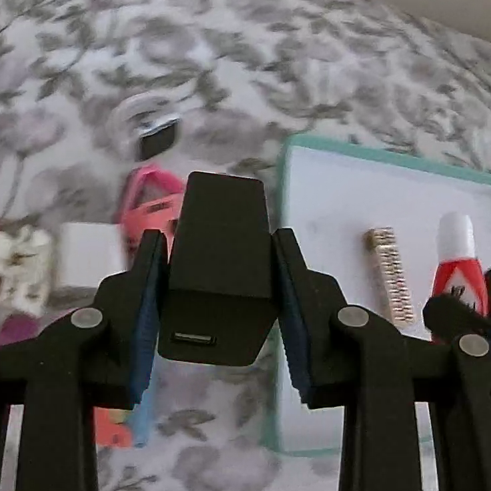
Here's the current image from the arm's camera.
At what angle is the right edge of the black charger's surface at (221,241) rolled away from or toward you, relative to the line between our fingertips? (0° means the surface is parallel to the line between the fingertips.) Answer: 4 deg away
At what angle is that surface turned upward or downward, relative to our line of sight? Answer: 40 deg up
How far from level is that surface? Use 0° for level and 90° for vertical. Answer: 22 deg
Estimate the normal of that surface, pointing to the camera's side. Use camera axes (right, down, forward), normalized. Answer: (0.14, -0.64, -0.76)
